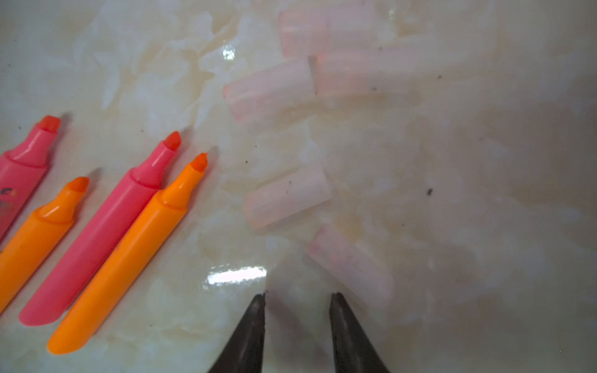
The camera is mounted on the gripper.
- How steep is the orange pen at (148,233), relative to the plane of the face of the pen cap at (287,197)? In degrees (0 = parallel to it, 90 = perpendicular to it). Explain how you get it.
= Ends: upper (206,154); lower (59,354)
Axis, lower to upper (right, down, forward): x=0.65, y=-0.76, z=-0.09
Other normal: x=-0.12, y=0.06, z=-0.99
Result: 2°
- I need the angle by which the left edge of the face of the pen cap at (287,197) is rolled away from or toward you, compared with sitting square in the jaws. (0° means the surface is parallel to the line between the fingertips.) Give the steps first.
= Normal (right, down, forward): x=-0.12, y=0.06, z=-0.99
Line between the fingertips: x=1.00, y=0.00, z=0.02
Result: away from me by 8°
